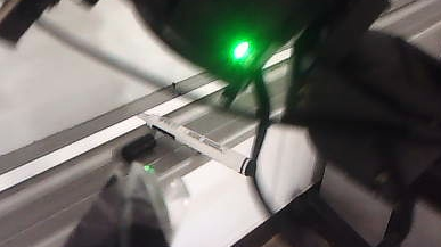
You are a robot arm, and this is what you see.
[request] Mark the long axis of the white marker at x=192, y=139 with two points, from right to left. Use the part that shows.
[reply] x=248, y=167 and x=139, y=112
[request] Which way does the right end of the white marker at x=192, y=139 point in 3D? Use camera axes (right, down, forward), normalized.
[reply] (0.84, 0.37, -0.40)
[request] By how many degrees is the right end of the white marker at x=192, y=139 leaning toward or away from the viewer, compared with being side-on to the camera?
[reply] toward by 26 degrees
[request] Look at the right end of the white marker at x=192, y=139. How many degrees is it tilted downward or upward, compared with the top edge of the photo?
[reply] down by 27 degrees
